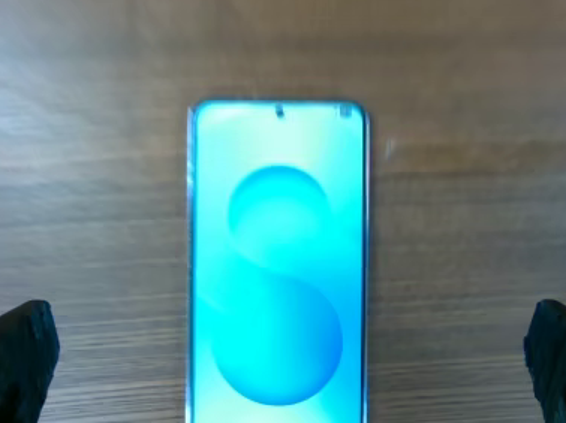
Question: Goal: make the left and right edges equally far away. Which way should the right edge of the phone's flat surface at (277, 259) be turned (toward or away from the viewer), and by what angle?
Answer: turn it 1° toward the viewer

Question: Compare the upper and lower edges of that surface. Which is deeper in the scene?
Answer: the lower edge

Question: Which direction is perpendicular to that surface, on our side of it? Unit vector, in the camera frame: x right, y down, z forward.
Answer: (0.03, 0.10, -0.99)

